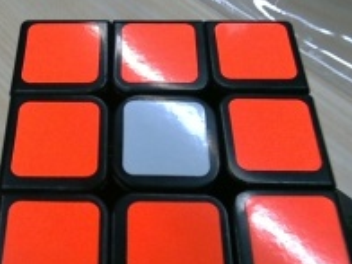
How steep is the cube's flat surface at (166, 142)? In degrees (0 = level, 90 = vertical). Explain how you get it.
Normal (right, down, forward): x=0.14, y=-0.49, z=-0.86
Up: x=0.12, y=-0.51, z=-0.85
Result: 1 degree
